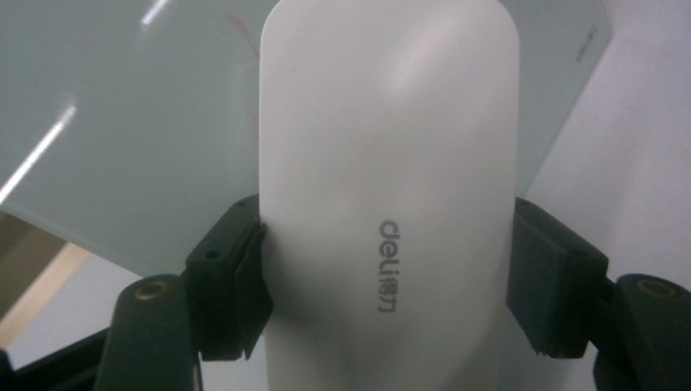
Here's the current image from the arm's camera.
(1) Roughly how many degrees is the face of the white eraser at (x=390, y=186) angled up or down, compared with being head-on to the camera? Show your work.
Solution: Normal (right, down, forward): [-0.02, 0.10, -0.99]
Result: Down by 4 deg
